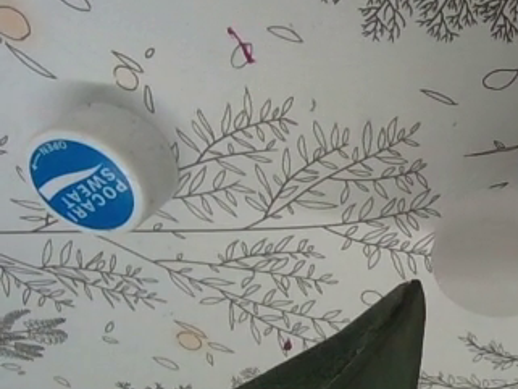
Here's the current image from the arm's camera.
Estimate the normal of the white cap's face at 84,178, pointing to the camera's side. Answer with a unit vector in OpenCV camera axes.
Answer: (-0.39, 0.48, -0.78)
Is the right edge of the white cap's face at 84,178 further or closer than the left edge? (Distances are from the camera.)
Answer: closer
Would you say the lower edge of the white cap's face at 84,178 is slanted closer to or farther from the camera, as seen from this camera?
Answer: farther from the camera
